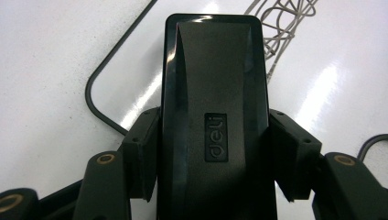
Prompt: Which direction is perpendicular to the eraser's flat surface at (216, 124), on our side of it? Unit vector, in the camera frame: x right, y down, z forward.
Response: [0.03, -0.24, -0.97]

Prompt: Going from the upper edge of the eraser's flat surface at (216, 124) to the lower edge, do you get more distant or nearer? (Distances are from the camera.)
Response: Nearer.

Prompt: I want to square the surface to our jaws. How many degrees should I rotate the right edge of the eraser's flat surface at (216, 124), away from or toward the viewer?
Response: Turn it toward the viewer by 2°.

